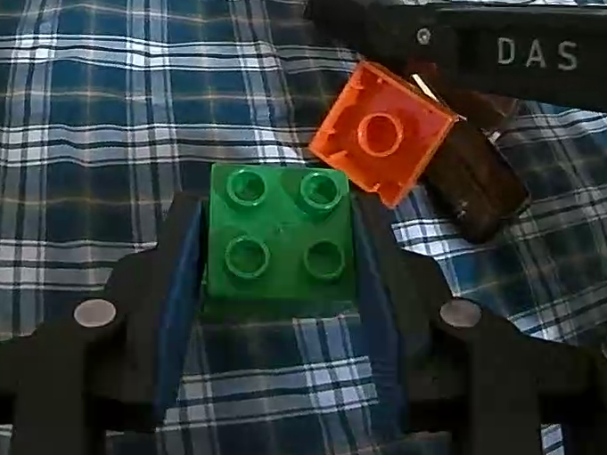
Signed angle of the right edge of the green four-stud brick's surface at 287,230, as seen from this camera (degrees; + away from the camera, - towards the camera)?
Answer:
7
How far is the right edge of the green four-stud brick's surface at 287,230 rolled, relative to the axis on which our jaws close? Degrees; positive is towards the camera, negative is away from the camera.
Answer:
-4
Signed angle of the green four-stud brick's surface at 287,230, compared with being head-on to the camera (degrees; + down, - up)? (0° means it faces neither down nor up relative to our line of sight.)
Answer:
-14
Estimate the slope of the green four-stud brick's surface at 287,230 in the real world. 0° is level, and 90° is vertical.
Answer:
14 degrees
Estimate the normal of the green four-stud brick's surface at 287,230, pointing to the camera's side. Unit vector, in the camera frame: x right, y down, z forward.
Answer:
(0.14, -0.25, -0.96)
